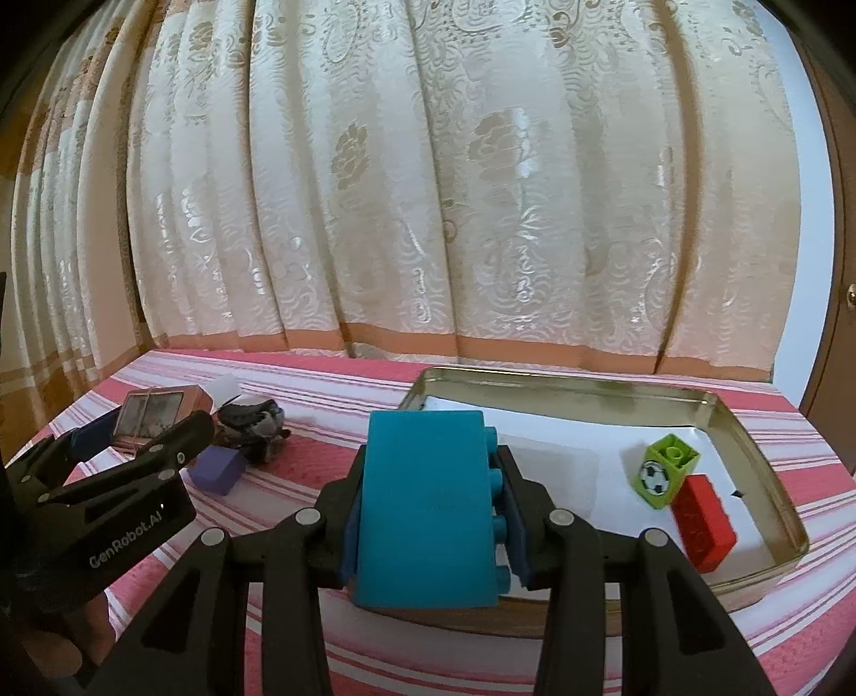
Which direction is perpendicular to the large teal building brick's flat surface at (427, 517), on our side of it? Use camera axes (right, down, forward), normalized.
[-0.01, -0.69, -0.72]

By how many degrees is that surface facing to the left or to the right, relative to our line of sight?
1° left

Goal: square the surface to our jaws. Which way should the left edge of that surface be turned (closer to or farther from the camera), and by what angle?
0°

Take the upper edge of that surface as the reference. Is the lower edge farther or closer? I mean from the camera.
Closer

